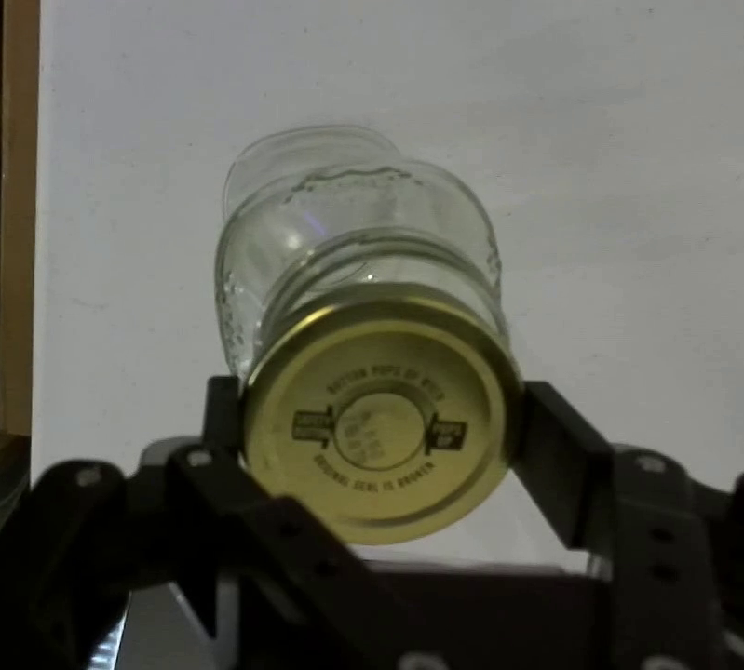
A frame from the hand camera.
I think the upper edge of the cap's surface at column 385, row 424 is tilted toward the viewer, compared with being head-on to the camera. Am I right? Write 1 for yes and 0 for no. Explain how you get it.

Normal (right, down, forward): x=0.18, y=0.31, z=-0.93
Result: 1

